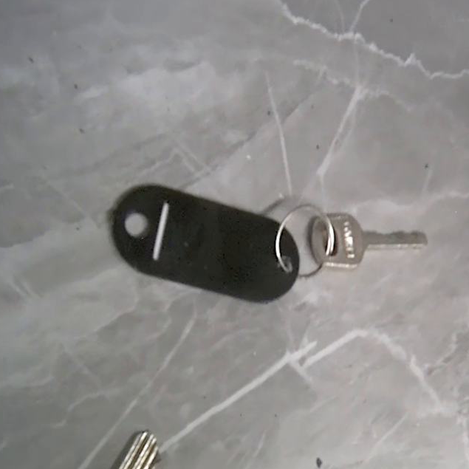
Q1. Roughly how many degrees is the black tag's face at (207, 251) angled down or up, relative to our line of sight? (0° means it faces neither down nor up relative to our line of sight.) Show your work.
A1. Normal (right, down, forward): [0.11, -0.35, -0.93]
Result: 19° up

